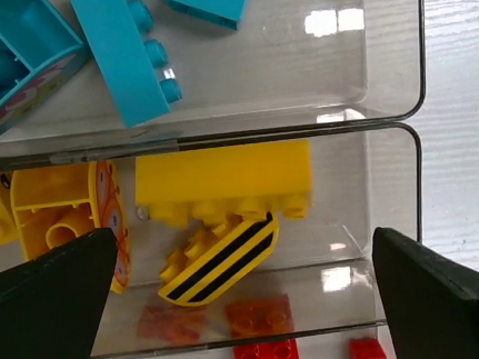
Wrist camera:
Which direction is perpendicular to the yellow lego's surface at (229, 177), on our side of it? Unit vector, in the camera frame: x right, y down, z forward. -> (-0.09, 0.05, -0.99)
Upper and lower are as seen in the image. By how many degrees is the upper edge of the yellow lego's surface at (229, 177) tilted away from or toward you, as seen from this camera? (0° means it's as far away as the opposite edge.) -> 3 degrees toward
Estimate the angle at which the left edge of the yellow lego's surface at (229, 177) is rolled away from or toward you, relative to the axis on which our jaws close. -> 3 degrees away
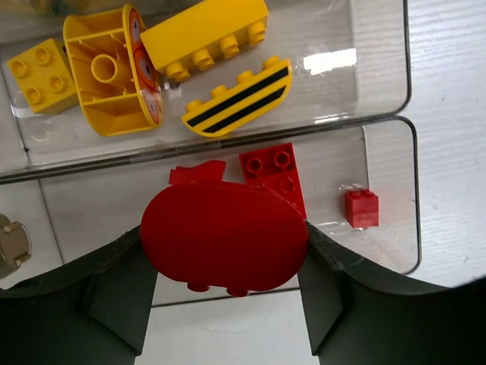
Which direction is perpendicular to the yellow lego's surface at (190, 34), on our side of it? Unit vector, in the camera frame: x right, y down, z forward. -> (-0.04, 0.22, -0.98)
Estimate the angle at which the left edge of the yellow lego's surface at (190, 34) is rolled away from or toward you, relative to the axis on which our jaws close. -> 3 degrees away
